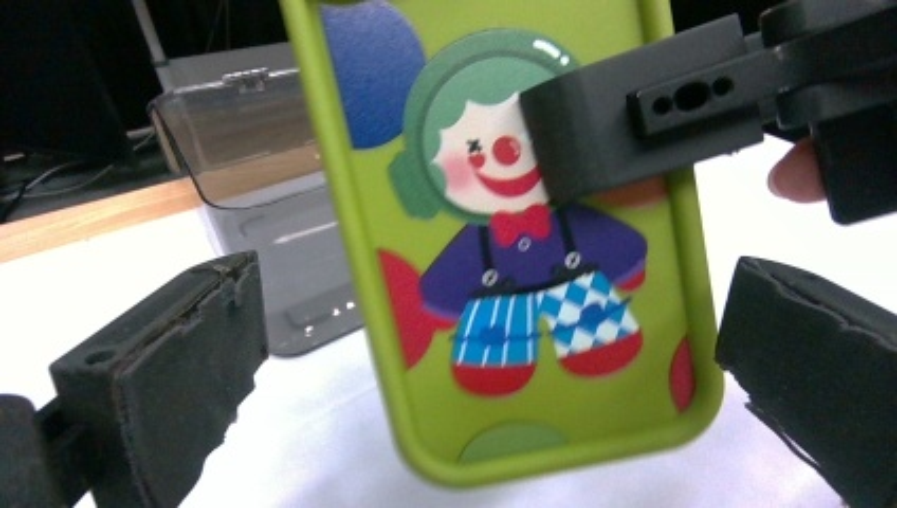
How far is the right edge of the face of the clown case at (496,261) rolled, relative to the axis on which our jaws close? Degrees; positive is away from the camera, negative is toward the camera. 0
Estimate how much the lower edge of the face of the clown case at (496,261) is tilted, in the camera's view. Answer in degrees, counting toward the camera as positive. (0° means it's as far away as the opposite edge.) -6
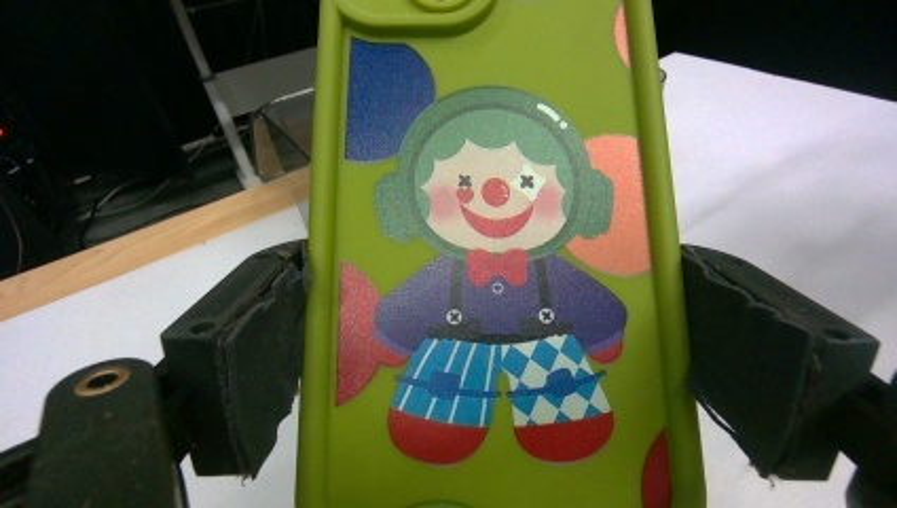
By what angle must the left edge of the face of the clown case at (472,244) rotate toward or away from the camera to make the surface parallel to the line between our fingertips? turn it toward the camera by 1 deg
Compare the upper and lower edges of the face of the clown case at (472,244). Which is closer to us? lower
